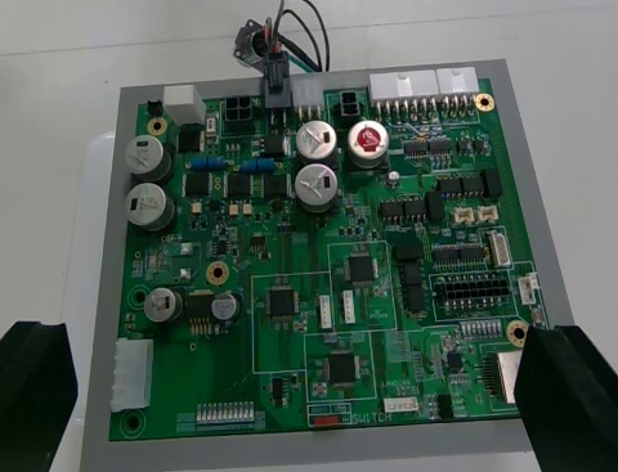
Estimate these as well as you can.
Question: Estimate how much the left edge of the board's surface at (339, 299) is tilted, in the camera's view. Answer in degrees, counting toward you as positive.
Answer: 0

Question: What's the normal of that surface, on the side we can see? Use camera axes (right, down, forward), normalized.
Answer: (-0.05, -0.17, -0.98)

